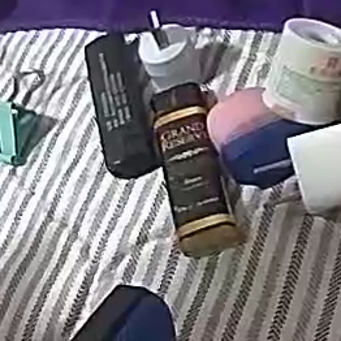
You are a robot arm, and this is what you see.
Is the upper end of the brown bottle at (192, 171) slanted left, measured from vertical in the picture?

Yes

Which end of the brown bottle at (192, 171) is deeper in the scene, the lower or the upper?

Upper

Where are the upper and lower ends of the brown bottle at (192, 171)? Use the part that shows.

(173, 85) and (214, 257)

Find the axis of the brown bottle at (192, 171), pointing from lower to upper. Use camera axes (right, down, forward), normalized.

[-0.16, -0.75, 0.64]

